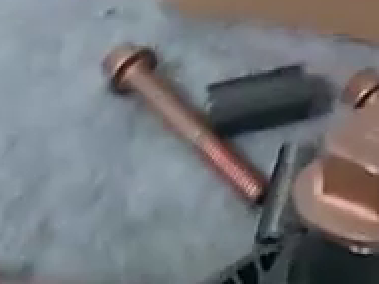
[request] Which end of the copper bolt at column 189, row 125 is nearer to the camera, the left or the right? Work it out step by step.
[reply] Ends: right column 264, row 196; left column 111, row 51
Axis, left to right (right, down, forward): x=0.64, y=0.64, z=-0.41
Result: right
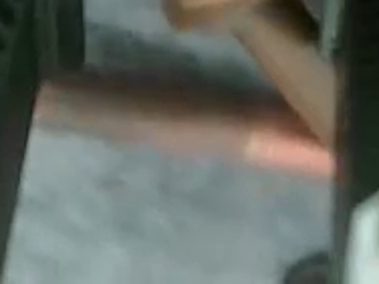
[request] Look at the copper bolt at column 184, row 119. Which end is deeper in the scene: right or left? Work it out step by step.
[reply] Ends: left column 39, row 90; right column 335, row 149
Axis, right to left (right, down, forward): x=-0.97, y=-0.17, z=-0.18
Result: right
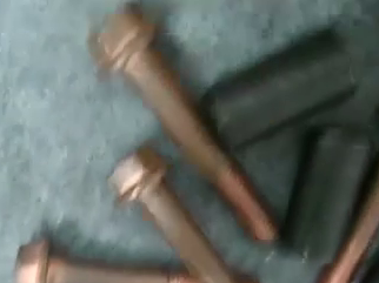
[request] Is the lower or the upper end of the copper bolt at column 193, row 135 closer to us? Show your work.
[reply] Ends: upper column 106, row 20; lower column 273, row 239
Axis, lower to upper (right, down, forward): x=-0.60, y=-0.75, z=-0.25
Result: upper
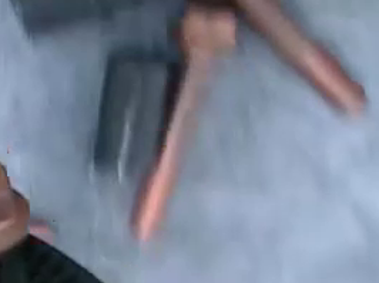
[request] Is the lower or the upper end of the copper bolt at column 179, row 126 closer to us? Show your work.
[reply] Ends: upper column 218, row 8; lower column 141, row 240
Axis, lower to upper (right, down, forward): x=0.29, y=-0.89, z=-0.36
Result: upper
